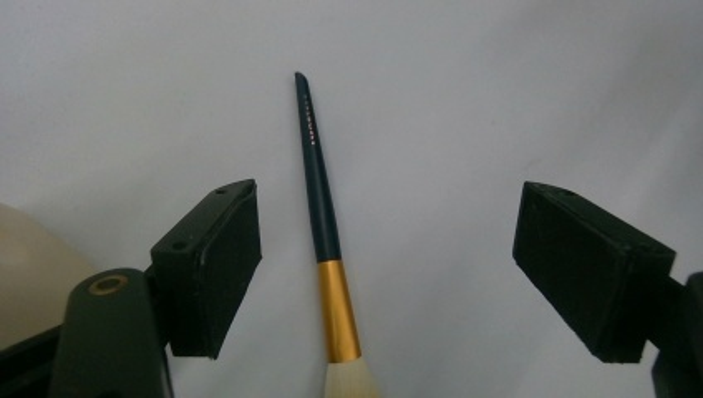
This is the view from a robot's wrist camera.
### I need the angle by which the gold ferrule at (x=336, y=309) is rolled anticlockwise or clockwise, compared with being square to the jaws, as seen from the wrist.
10° anticlockwise

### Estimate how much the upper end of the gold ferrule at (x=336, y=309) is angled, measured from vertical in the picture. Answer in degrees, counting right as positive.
-8

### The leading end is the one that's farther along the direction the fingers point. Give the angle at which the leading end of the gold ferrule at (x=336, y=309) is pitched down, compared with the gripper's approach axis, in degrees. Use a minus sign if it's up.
-60

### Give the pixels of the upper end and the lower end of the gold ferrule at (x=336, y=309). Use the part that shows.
(x=330, y=260) and (x=344, y=361)

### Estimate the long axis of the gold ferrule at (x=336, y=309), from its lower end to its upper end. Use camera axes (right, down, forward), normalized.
[-0.15, -0.97, 0.21]

